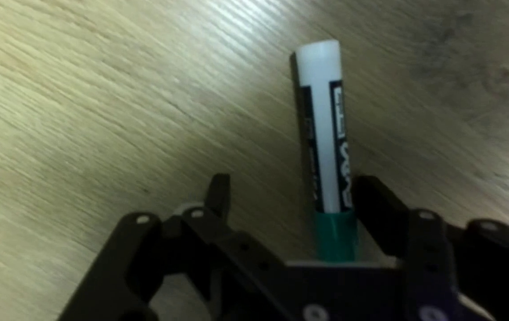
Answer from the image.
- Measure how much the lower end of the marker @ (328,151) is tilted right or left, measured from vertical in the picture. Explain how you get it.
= Ends: lower (338,261); upper (318,42)
Result: 5 deg right
